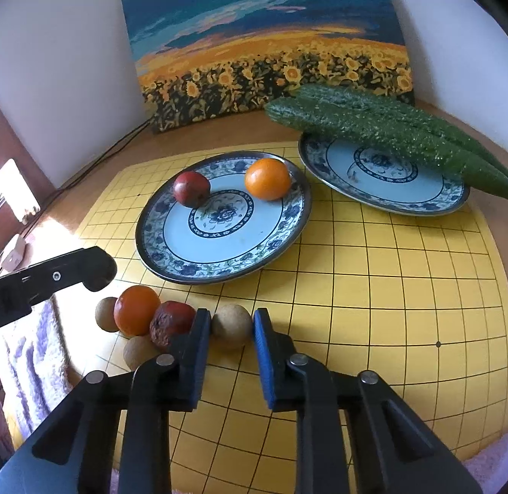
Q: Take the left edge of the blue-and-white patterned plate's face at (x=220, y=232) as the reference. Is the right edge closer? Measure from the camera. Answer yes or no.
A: yes
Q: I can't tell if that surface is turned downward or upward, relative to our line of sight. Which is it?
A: up
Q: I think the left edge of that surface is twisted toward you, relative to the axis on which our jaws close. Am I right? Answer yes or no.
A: no
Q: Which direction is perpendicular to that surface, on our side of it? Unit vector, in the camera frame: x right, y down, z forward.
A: [-0.20, -0.60, -0.77]
